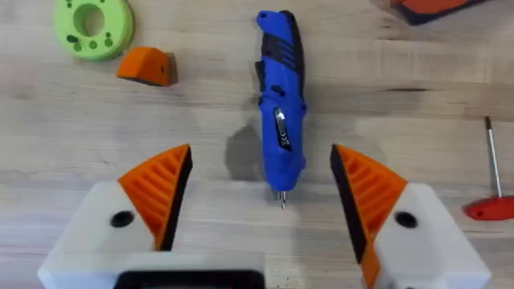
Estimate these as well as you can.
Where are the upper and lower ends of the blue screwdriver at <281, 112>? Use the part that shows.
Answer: <279, 9> and <283, 208>
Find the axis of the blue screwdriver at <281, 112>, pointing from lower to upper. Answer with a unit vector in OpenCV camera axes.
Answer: x=-0.02, y=-1.00, z=-0.07
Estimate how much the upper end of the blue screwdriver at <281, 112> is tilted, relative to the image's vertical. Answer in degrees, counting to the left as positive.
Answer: 1
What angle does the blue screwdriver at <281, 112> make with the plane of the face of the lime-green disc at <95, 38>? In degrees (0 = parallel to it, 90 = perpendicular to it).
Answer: 2 degrees
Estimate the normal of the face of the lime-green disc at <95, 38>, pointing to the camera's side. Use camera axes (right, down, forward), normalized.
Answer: x=-0.06, y=0.11, z=-0.99
